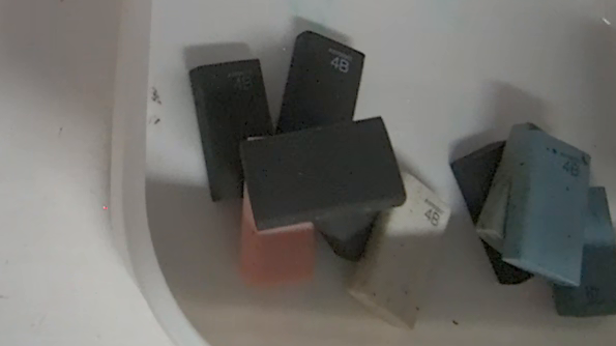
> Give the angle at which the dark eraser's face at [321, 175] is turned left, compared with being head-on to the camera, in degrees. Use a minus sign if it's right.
-10
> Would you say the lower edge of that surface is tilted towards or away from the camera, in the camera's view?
Towards
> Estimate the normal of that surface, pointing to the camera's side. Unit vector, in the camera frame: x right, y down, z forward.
[0.15, -0.20, -0.97]
